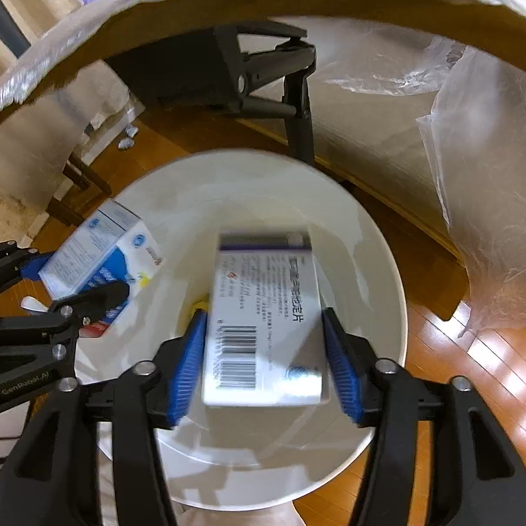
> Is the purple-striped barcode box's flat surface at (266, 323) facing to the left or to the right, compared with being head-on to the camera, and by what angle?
to the right by 1 degree
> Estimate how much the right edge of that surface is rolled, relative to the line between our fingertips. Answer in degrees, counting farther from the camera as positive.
1
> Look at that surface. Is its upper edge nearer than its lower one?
no
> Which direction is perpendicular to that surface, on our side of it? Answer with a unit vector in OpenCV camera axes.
[0.01, -0.58, -0.81]
